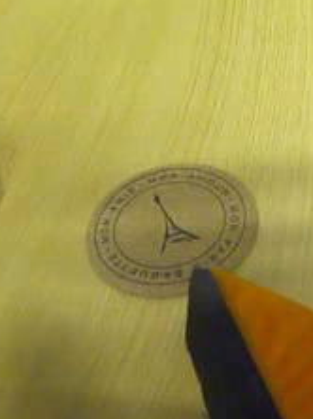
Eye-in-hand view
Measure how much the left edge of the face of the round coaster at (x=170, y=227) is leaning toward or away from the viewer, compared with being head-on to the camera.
away by 17 degrees
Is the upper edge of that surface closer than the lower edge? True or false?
false
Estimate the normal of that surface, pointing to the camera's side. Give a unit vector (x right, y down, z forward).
x=-0.27, y=-0.54, z=-0.80
